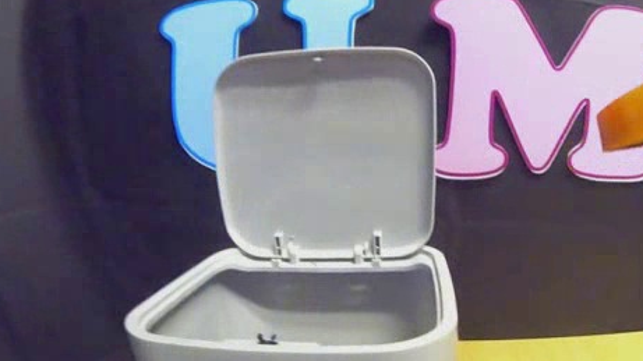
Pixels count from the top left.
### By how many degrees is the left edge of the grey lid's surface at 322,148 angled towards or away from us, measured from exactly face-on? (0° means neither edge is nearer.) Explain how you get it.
Normal (right, down, forward): [-0.13, 0.21, -0.97]
Result: away by 7 deg

